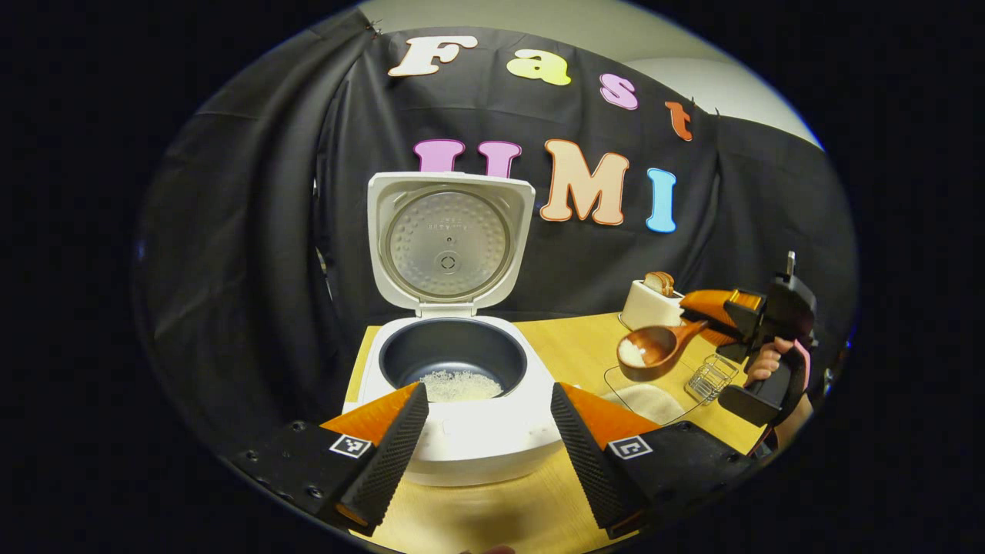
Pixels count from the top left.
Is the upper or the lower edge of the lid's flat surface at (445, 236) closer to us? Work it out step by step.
Normal (right, down, forward): [0.22, 0.51, -0.83]
Result: the upper edge
